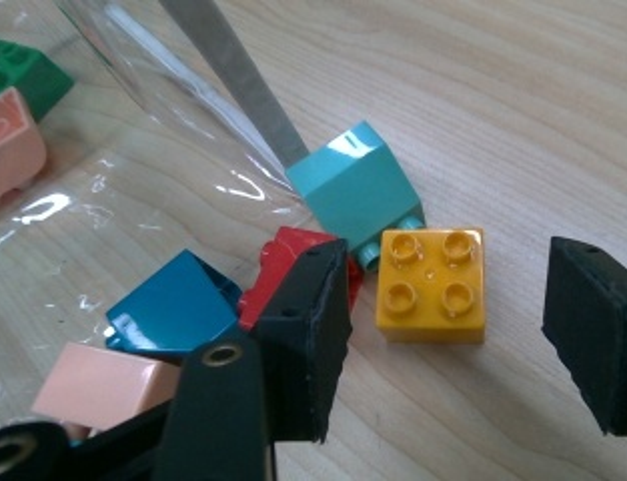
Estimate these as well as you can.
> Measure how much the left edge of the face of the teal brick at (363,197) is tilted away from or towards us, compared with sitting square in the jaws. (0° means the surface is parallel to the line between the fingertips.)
towards us by 17°
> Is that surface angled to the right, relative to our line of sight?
yep
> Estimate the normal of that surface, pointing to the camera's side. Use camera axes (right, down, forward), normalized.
[0.08, 0.21, -0.97]
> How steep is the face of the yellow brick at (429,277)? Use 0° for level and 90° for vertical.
4°
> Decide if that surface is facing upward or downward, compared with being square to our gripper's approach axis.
upward
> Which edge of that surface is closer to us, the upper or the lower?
the lower edge
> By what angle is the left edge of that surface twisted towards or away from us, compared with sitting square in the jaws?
away from us by 9°
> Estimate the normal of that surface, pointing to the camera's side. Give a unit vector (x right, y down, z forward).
[-0.34, -0.38, -0.86]
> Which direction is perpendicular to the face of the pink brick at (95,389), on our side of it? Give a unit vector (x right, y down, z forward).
[-0.33, -0.42, -0.85]
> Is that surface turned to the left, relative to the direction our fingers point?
yep
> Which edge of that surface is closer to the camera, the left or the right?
the right edge
